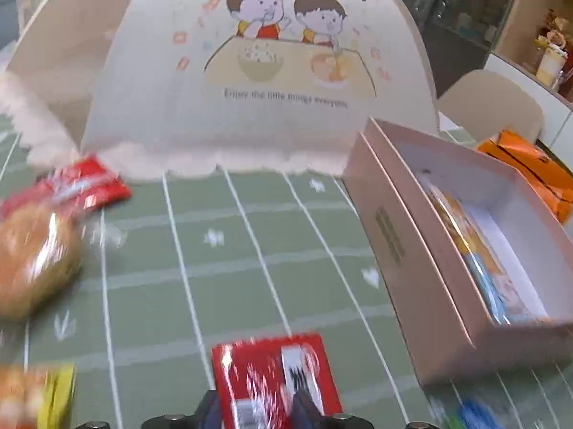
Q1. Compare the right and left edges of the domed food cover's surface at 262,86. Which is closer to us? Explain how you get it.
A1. Normal (right, down, forward): [0.36, 0.13, -0.93]
Result: Left

